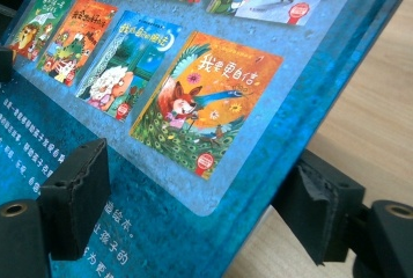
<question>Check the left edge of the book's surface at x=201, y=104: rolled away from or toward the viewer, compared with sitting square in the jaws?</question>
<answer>away from the viewer</answer>
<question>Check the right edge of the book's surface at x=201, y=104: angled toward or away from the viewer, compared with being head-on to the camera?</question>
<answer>toward the viewer</answer>
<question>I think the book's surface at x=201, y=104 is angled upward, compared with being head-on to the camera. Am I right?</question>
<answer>yes</answer>
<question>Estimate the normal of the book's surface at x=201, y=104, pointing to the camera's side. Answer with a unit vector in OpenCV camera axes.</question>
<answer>[-0.30, -0.22, -0.93]</answer>
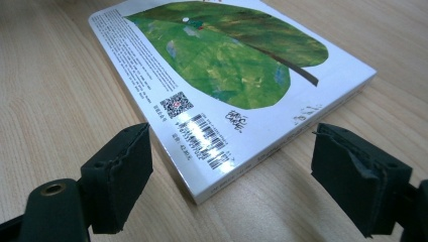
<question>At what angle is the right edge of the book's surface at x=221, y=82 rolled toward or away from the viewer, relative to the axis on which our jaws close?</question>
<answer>toward the viewer by 4 degrees</answer>
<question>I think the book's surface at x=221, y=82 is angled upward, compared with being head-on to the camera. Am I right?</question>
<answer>yes</answer>
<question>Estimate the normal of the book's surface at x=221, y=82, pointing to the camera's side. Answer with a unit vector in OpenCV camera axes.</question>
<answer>[-0.06, -0.54, -0.84]</answer>
